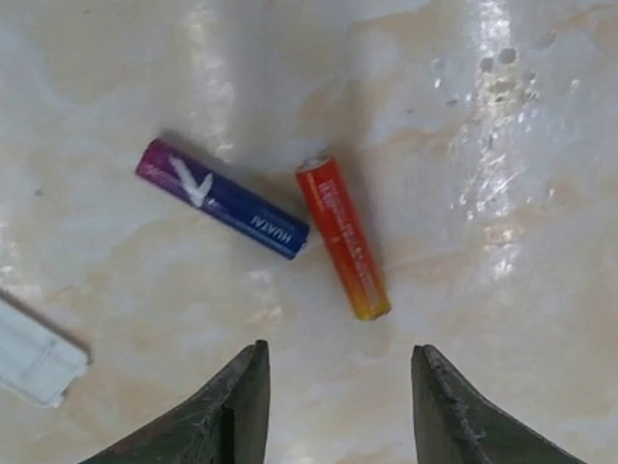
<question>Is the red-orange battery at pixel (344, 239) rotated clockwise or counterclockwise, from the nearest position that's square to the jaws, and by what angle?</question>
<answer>counterclockwise by 24 degrees</answer>
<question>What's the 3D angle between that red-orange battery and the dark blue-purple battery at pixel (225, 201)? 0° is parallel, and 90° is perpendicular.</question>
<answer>37 degrees</answer>
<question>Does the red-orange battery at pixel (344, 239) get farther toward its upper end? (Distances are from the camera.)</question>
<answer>no</answer>
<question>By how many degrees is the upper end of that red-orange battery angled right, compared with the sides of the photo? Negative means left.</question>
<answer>-23</answer>
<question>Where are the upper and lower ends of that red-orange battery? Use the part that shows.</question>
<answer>(311, 160) and (377, 317)</answer>
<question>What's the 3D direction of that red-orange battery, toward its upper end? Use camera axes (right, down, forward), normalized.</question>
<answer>[-0.38, -0.87, -0.31]</answer>
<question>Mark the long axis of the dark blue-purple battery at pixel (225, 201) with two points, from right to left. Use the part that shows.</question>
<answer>(304, 244) and (142, 155)</answer>
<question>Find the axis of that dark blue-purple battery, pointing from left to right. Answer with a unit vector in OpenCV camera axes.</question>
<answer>[0.86, 0.48, 0.18]</answer>
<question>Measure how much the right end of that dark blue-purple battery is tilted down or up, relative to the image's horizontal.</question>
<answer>down by 29 degrees</answer>
